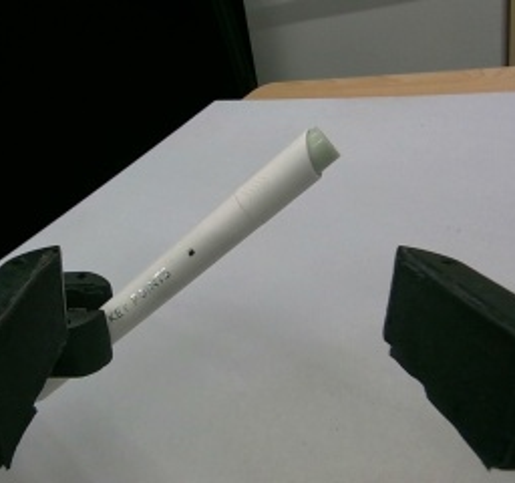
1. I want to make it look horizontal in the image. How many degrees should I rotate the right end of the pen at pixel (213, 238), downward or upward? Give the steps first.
Ends: right (330, 141); left (100, 331)
Result: turn it downward by 40 deg
